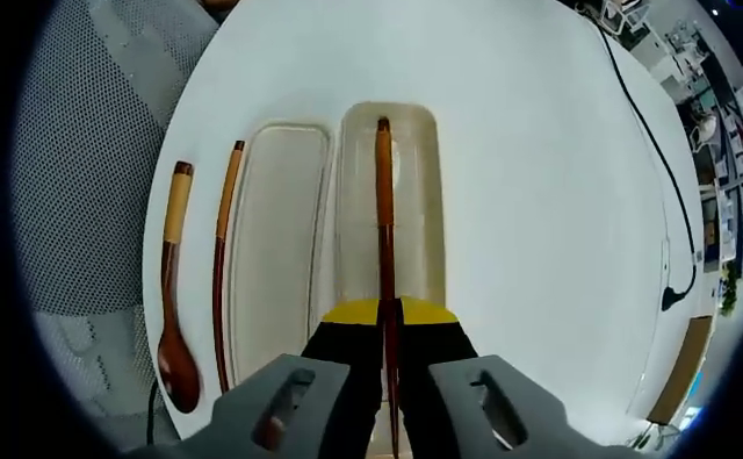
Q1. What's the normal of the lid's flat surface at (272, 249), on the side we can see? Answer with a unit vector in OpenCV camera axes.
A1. x=0.04, y=-0.11, z=-0.99

